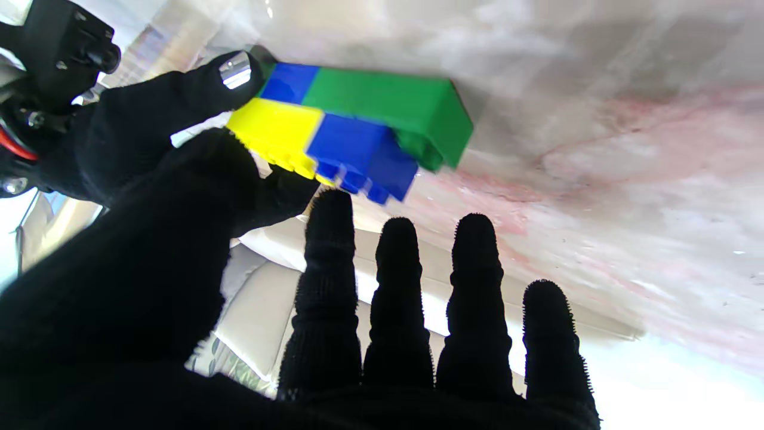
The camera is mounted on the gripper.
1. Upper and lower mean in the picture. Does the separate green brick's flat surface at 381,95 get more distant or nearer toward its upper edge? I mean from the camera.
More distant
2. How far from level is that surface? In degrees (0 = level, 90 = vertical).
86°
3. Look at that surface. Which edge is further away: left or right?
Left
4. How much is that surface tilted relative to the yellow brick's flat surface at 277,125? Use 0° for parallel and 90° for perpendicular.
5°
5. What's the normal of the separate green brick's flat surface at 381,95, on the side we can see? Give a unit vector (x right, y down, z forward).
[-0.44, -0.41, -0.80]
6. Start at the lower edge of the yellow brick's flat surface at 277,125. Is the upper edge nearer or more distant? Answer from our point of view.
More distant
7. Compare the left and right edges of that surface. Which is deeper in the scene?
Left
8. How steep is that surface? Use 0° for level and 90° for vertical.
89°
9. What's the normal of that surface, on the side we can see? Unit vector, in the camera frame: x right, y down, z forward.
[-0.49, -0.34, -0.80]
